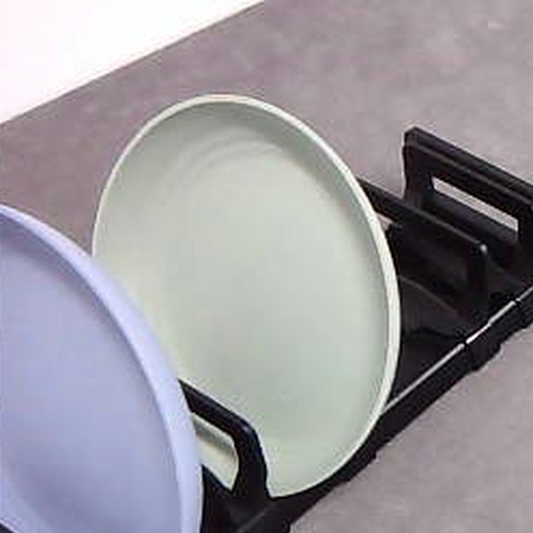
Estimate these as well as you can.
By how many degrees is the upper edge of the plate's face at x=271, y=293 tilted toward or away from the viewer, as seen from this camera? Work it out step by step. Normal (right, down, forward): [-0.67, 0.00, -0.74]
Result: 2° toward the viewer.
